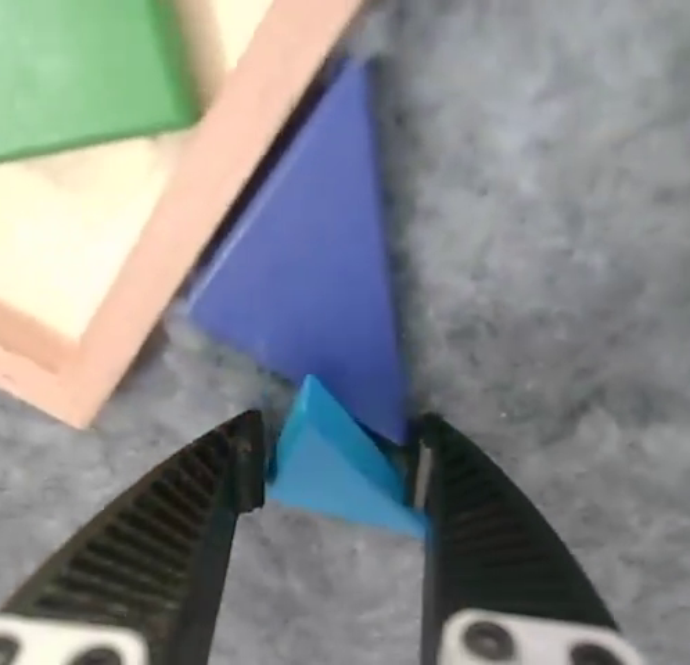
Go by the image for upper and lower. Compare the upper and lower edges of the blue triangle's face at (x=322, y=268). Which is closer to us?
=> The upper edge.
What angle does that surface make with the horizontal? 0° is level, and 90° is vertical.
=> 1°.
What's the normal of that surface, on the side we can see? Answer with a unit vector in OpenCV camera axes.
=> [0.02, 0.49, -0.87]
